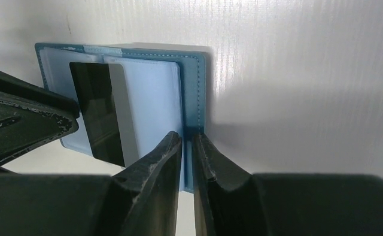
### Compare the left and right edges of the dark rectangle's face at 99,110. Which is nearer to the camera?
right

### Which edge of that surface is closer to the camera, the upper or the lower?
upper

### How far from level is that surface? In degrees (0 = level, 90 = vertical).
0 degrees

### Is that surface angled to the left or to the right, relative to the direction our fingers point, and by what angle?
left by 27 degrees

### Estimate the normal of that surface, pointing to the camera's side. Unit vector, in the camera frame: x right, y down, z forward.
x=-0.41, y=0.39, z=-0.82

